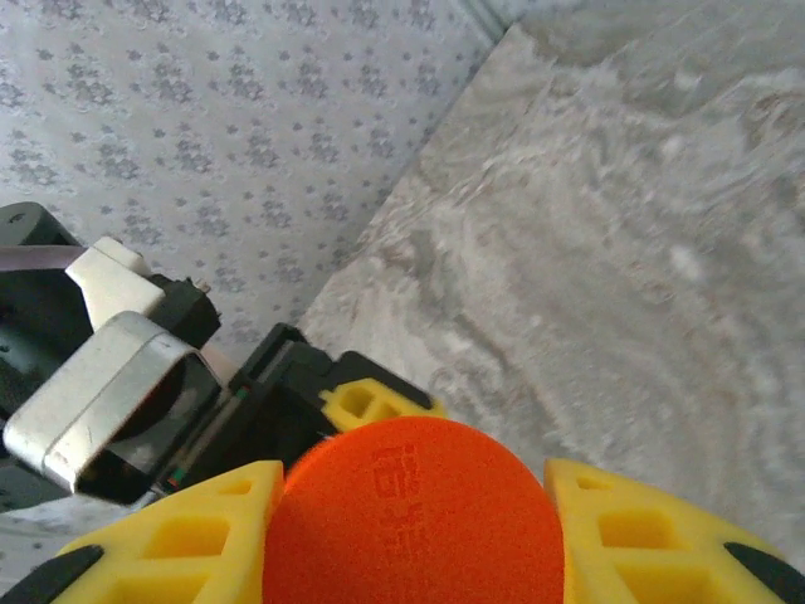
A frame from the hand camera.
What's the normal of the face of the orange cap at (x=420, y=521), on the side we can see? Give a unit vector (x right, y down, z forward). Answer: [-0.01, -0.42, -0.91]
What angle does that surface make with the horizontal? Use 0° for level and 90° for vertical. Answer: 45°
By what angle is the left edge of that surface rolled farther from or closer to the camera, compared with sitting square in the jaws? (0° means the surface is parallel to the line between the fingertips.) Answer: 0°
